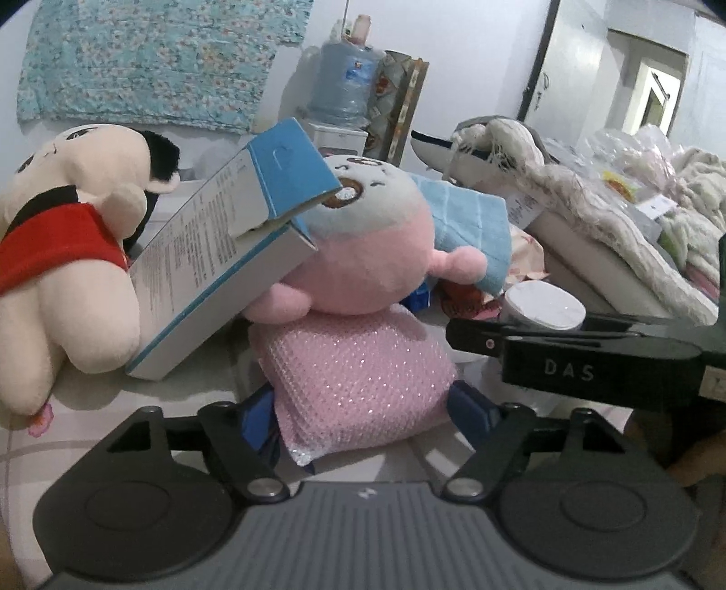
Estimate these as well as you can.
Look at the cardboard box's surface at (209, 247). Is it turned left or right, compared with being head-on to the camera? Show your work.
Normal (right, down, forward): x=-0.36, y=-0.27, z=-0.89
Result: left
